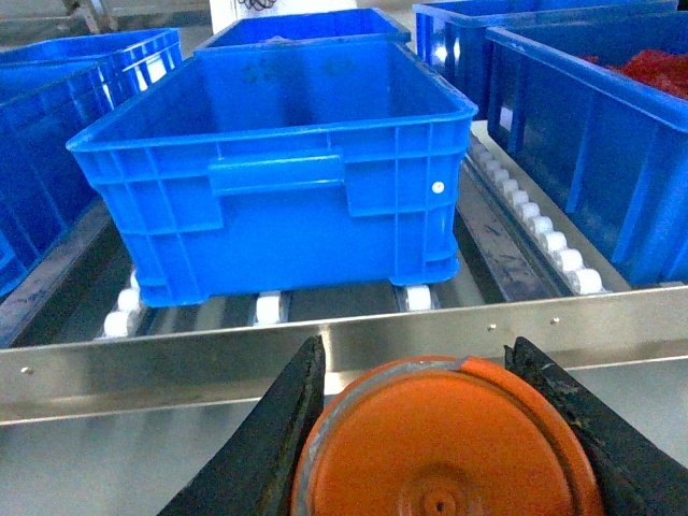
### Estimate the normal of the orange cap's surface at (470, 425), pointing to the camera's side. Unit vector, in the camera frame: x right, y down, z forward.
[-0.05, -0.42, -0.91]

